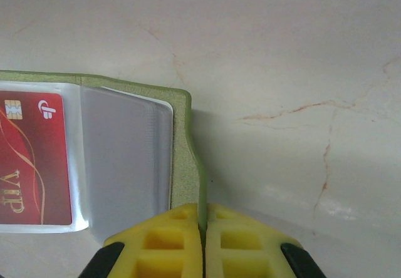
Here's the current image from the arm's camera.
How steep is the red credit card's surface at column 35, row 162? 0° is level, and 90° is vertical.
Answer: 28°
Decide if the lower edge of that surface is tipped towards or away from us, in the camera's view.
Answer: away
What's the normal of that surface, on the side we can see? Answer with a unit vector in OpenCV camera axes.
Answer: [0.05, 0.28, -0.96]
